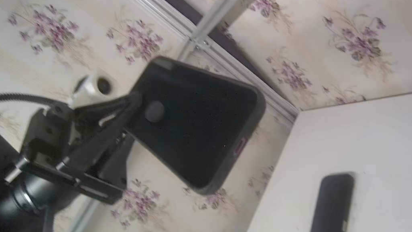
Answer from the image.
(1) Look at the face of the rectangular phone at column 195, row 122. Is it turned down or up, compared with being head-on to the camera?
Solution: up
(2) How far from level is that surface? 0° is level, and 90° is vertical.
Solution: 27°
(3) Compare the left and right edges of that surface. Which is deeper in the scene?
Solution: left
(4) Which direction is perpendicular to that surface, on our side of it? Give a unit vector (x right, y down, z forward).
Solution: [-0.60, -0.46, -0.66]
